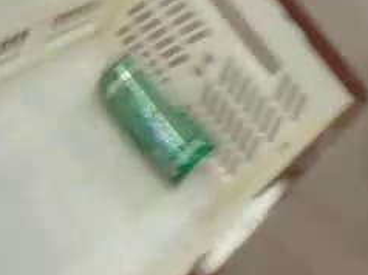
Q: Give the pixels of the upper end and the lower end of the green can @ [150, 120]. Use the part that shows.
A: [105, 70] and [197, 169]
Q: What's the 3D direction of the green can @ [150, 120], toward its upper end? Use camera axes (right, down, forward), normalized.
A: x=-0.70, y=-0.71, z=0.09
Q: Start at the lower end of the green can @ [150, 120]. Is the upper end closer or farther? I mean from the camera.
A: farther
